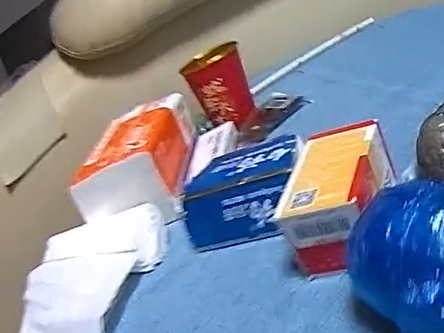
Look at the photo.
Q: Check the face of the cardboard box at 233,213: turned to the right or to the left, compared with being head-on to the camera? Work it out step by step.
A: Normal (right, down, forward): [-0.44, 0.29, -0.85]
Result: to the left
